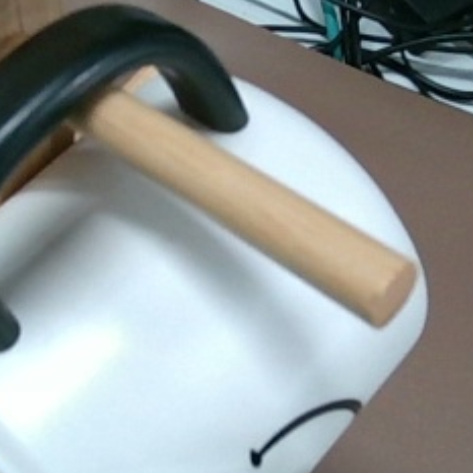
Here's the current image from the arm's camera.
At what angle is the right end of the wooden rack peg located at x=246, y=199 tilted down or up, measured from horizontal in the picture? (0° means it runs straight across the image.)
33 deg down
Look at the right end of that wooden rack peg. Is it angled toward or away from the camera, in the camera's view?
toward
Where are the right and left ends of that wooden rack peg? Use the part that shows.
x=405, y=302 and x=89, y=96
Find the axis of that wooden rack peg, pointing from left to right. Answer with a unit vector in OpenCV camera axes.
x=0.72, y=0.49, z=-0.49
